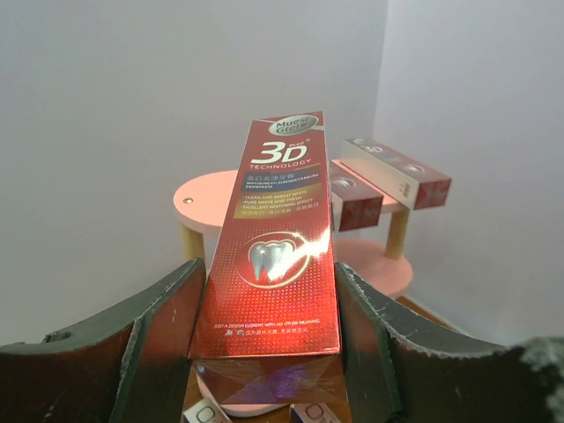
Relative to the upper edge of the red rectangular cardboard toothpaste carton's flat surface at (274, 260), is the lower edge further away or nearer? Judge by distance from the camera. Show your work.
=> Normal (right, down, forward): (-0.17, -0.74, -0.65)
Result: Nearer
